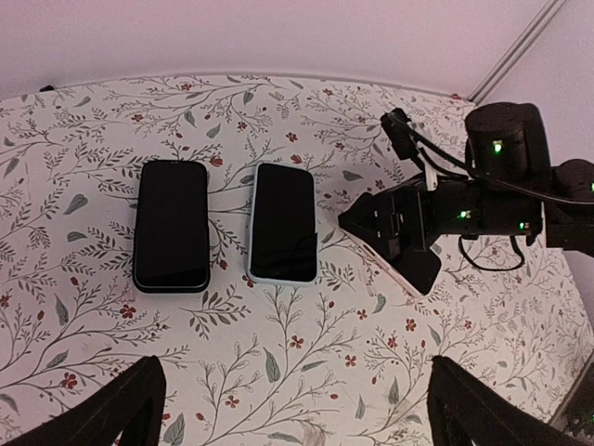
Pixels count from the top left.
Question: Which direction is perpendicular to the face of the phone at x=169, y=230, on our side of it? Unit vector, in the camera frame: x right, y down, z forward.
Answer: (0.33, -0.46, -0.82)

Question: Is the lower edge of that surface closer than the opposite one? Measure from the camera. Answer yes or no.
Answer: yes

